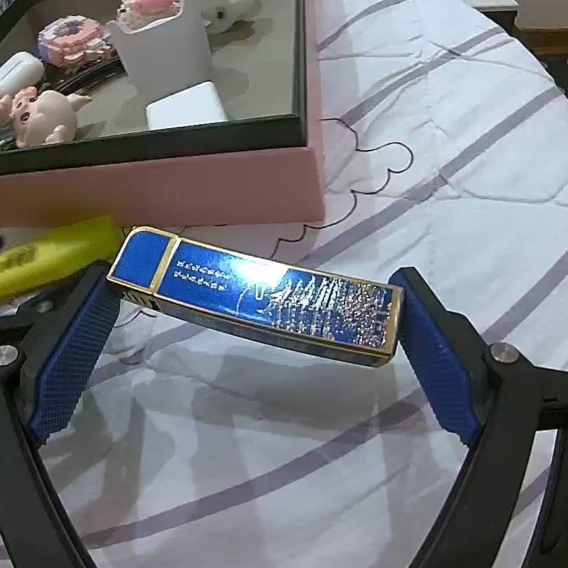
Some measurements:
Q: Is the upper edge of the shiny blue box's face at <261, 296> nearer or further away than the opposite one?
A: Further away.
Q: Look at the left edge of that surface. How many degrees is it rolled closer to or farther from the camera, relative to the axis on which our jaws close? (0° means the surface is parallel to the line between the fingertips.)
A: Farther from the camera by 3 degrees.
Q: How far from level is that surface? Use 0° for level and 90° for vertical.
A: 11 degrees.
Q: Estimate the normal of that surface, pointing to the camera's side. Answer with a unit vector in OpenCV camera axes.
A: [0.03, -0.33, -0.94]
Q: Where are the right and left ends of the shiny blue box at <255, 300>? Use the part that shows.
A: <398, 333> and <114, 256>
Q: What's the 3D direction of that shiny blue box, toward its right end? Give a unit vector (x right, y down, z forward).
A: [0.97, 0.25, -0.07]
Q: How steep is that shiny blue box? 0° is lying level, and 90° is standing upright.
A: 11 degrees.
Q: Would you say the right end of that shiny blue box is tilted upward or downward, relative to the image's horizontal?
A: Downward.
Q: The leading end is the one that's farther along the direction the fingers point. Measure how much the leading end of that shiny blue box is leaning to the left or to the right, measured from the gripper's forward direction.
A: To the left by 75 degrees.
